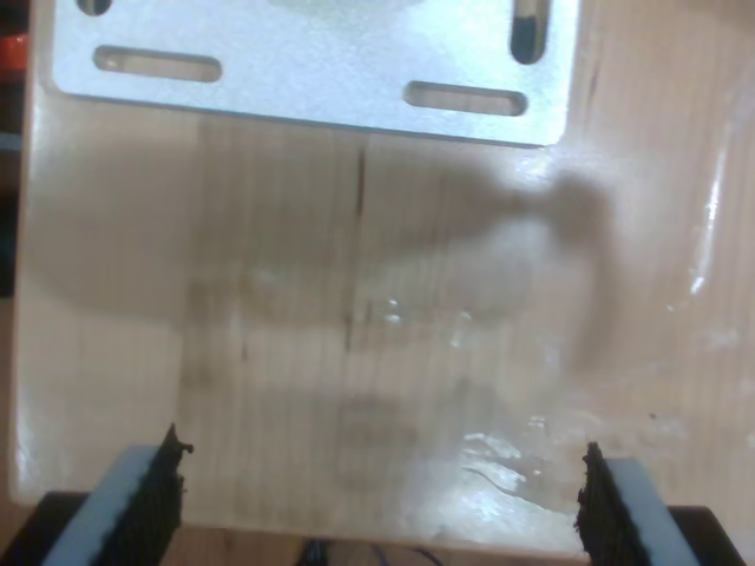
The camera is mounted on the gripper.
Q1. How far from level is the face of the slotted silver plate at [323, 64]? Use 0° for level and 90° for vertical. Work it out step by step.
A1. Normal (right, down, forward): (0.00, 0.16, -0.99)
Up: (0.02, 0.15, -0.99)
Result: 1°

